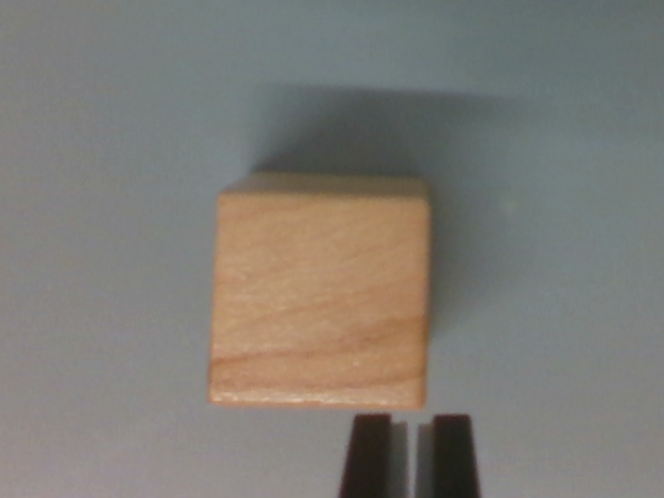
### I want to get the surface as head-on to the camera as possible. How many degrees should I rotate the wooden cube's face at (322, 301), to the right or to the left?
Turn it right by 5°

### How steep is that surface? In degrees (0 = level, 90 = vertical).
1°

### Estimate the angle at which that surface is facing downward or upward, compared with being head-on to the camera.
Down by 13°

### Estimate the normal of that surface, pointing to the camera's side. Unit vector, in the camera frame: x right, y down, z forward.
x=-0.07, y=0.17, z=-0.98

